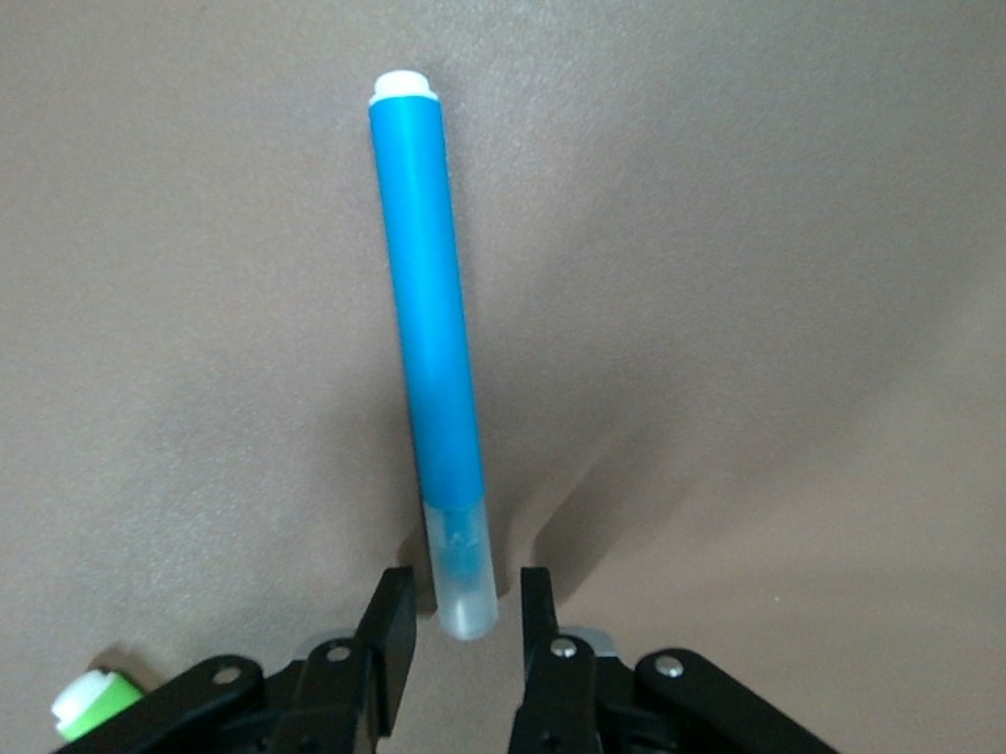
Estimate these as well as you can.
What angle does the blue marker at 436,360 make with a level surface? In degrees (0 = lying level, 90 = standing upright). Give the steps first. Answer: Ends: upper 398,71; lower 473,638
Axis, lower to upper (right, down, forward): [-0.11, -0.97, -0.21]
Up: [0.07, 0.17, -0.98]
Result: 1 degree
